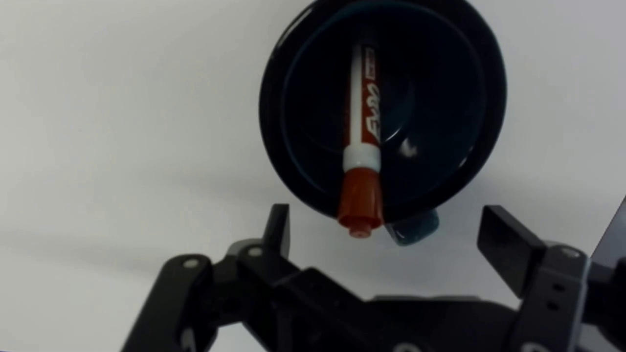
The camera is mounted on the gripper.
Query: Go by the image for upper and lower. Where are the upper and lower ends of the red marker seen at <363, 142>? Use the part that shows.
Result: <365, 41> and <360, 237>
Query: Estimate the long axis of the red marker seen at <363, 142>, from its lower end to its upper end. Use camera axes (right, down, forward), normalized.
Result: x=0.08, y=-0.89, z=0.45
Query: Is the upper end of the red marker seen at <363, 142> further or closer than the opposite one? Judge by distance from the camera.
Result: Further.
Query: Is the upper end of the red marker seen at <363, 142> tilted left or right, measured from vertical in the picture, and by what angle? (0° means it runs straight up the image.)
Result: 1° right.
